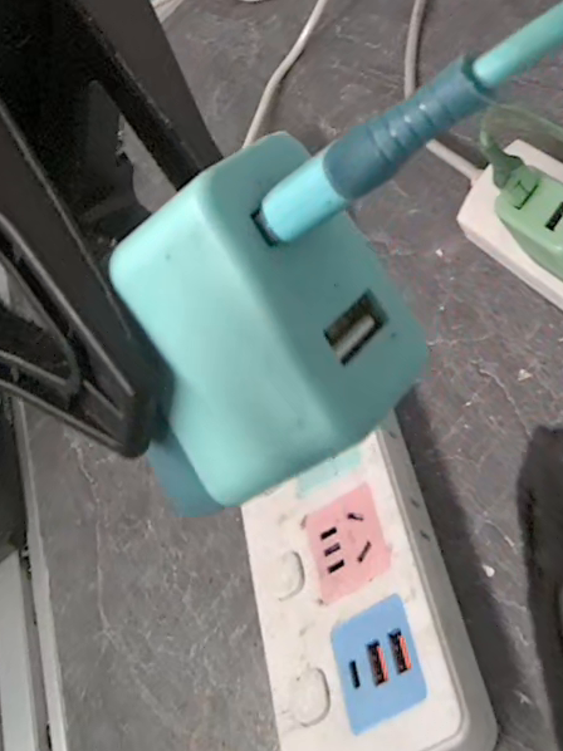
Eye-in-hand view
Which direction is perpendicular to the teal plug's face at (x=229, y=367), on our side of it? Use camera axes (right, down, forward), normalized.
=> [-0.54, 0.49, -0.68]
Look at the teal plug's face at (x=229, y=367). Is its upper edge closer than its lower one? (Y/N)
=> Y
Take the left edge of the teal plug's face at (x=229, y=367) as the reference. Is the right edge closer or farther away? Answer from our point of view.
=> Closer.
